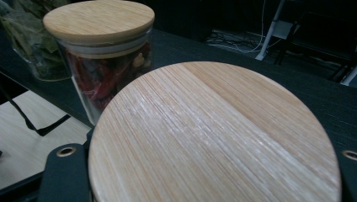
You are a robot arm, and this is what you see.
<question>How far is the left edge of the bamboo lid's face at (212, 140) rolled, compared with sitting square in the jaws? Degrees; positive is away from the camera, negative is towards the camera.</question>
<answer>3</answer>
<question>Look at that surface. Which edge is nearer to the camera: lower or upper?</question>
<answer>the lower edge</answer>
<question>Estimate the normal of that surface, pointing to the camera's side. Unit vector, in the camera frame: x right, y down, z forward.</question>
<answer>x=-0.04, y=-0.68, z=-0.74</answer>
